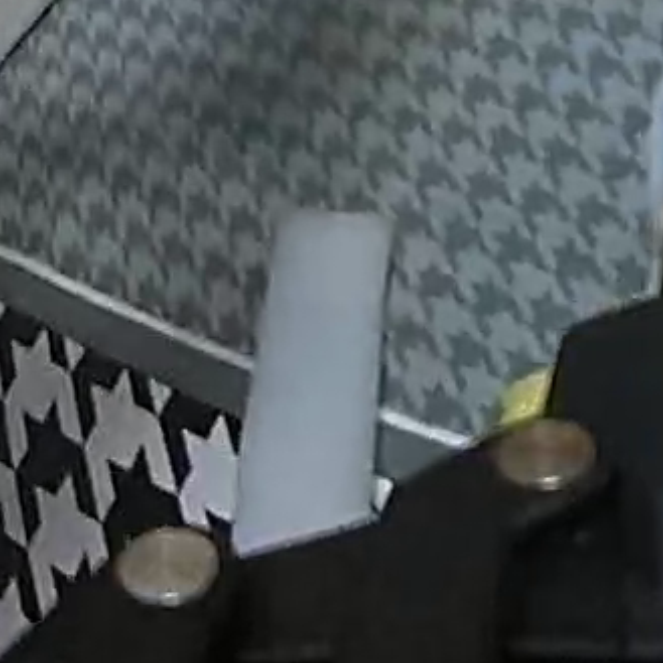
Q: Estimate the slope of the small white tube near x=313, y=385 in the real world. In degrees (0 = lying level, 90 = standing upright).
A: 6°
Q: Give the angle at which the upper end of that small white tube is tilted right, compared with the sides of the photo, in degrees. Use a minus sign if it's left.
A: 5
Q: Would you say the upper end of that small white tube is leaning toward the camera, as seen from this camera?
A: no
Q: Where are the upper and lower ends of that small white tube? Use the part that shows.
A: x=333, y=204 and x=299, y=564
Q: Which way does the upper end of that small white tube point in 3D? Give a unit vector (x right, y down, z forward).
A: x=0.10, y=-0.82, z=0.57
